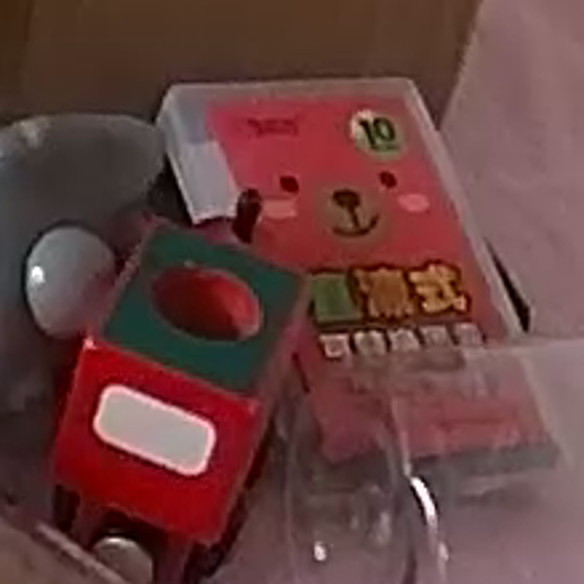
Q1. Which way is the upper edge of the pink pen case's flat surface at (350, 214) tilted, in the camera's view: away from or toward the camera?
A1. Away

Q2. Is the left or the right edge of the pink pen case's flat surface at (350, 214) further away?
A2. Right

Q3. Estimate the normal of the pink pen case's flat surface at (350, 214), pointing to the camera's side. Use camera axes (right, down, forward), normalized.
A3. [0.36, -0.57, -0.74]

